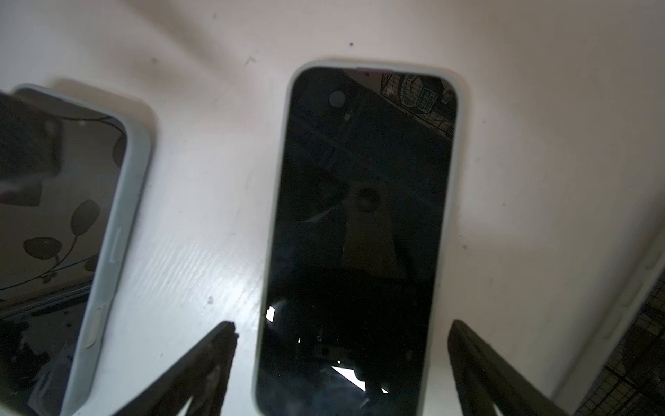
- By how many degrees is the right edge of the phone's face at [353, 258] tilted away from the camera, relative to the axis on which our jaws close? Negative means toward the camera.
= -8
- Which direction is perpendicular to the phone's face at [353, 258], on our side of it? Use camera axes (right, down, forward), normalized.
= [-0.16, 0.05, -0.99]
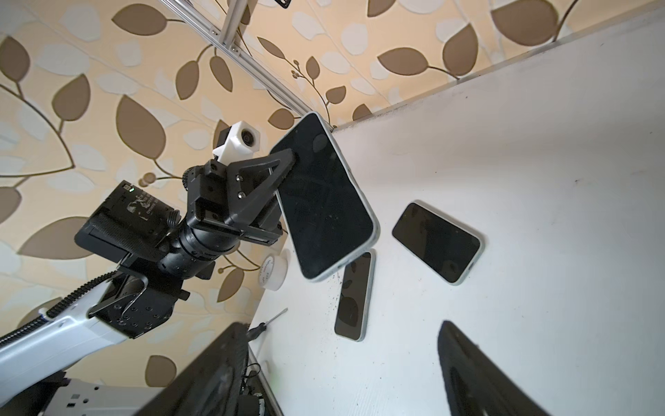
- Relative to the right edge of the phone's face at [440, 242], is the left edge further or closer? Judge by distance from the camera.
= Further.
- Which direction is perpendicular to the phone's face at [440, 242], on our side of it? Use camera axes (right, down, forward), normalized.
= [-0.75, -0.42, -0.51]
